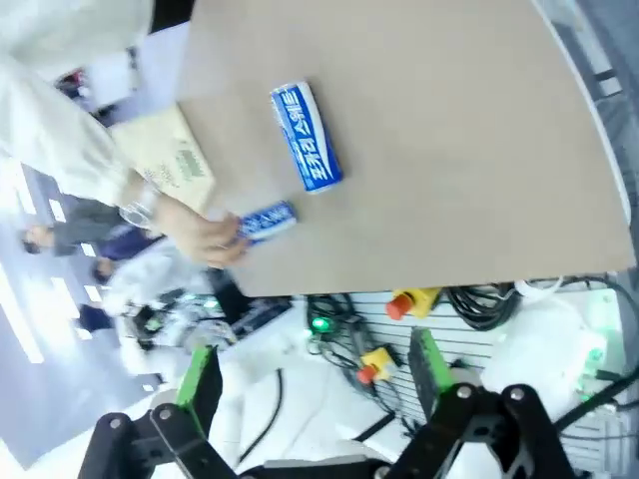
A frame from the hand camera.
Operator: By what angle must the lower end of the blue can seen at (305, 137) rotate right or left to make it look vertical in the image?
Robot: Turn it left by 20 deg
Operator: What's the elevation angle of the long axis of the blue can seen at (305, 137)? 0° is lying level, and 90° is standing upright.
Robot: 0 deg
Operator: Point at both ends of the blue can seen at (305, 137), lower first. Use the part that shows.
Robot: (325, 190) and (286, 84)
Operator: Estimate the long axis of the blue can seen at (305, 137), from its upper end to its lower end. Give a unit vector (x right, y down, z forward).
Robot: [0.33, 0.88, 0.33]
